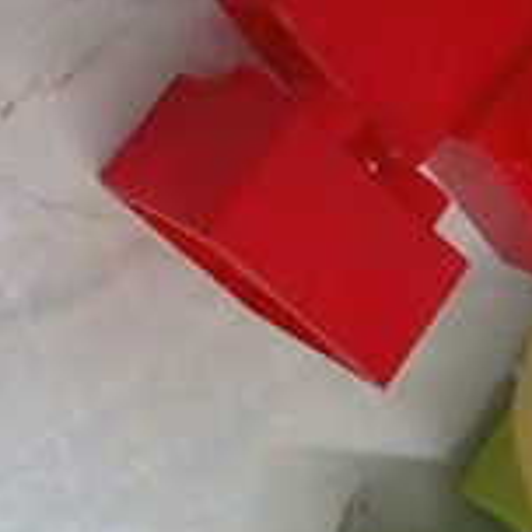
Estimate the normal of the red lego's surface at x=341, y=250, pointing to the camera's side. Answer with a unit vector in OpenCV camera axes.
[0.48, 0.24, -0.84]
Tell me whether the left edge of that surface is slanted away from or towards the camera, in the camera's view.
Towards the camera.
